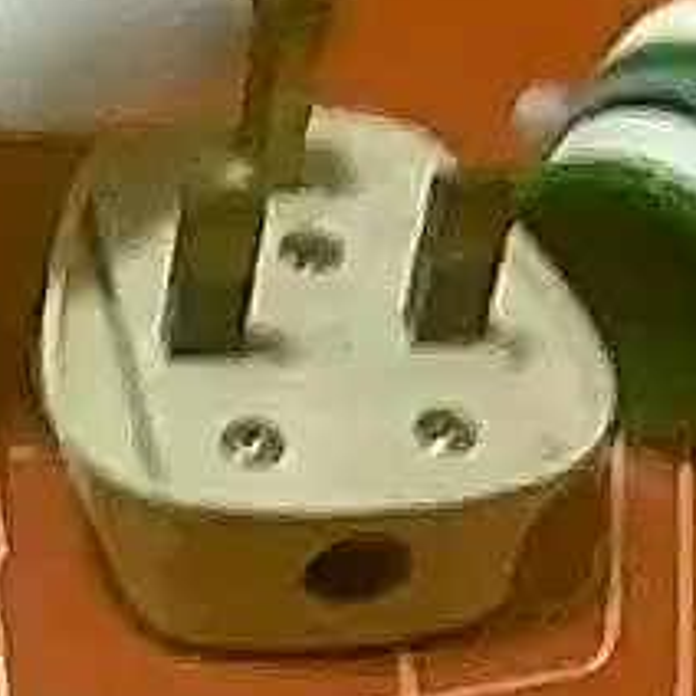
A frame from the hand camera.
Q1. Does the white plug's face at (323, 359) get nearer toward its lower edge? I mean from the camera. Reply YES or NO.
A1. YES

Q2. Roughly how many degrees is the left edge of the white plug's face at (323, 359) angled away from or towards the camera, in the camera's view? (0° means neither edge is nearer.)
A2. 11° towards the camera

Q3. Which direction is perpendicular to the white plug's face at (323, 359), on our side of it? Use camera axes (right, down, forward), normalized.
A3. x=0.14, y=-0.69, z=-0.71

